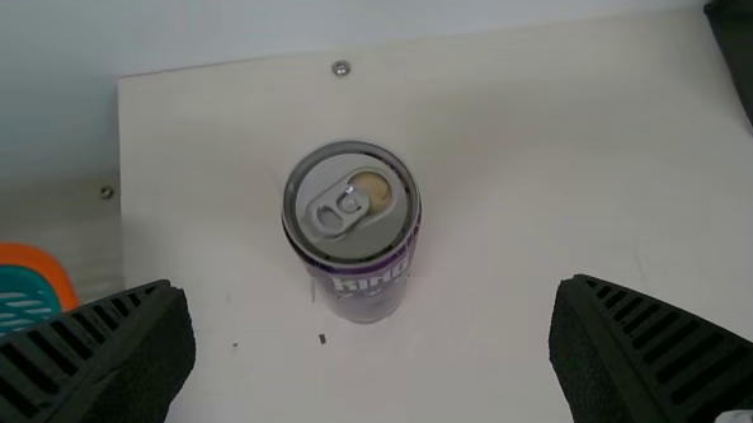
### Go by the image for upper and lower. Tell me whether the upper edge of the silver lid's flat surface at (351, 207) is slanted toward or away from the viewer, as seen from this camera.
away from the viewer

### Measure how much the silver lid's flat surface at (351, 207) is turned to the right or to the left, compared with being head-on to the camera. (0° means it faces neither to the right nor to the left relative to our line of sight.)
to the left by 5 degrees

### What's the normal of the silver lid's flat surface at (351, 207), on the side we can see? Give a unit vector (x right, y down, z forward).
[-0.04, -0.29, -0.96]

